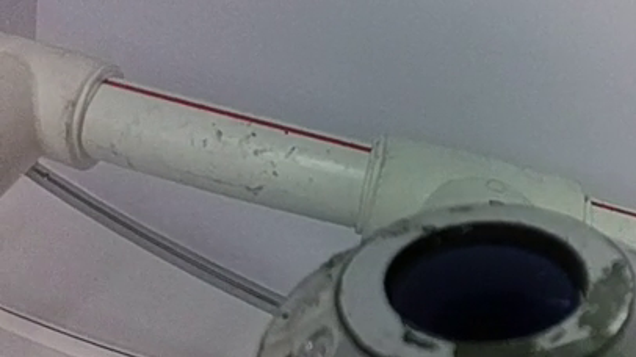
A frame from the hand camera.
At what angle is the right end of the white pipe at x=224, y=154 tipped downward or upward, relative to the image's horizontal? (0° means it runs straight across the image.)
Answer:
down by 16°
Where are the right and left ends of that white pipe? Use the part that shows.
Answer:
x=363, y=193 and x=85, y=112
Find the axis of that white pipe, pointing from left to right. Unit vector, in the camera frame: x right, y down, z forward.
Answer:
x=0.96, y=0.26, z=-0.05
